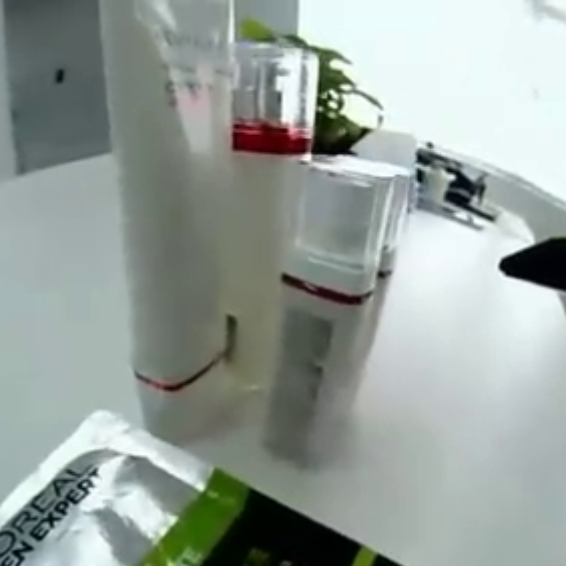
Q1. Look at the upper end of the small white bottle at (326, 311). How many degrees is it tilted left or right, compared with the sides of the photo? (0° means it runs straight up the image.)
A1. 10 degrees right

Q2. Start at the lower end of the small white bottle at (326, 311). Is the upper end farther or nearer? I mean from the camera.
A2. Nearer

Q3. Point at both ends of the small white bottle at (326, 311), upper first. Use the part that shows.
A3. (347, 162) and (296, 461)

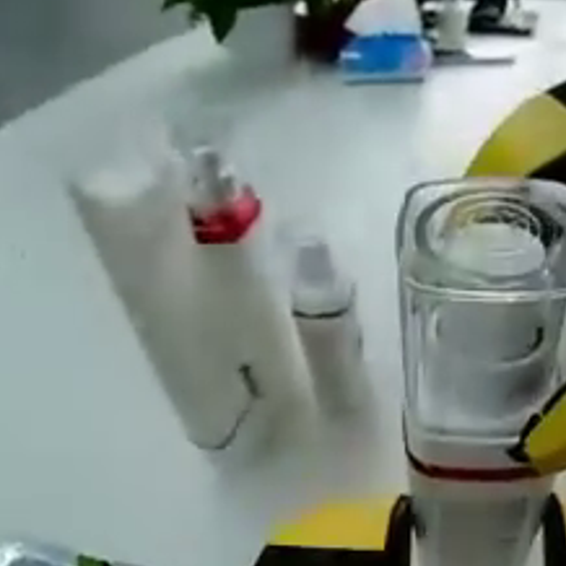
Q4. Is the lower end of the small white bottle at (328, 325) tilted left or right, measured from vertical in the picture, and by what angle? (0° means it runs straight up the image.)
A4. 12 degrees right

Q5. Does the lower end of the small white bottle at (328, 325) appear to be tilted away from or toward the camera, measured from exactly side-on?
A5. Away from the camera

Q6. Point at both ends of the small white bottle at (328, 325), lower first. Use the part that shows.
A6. (348, 412) and (311, 237)

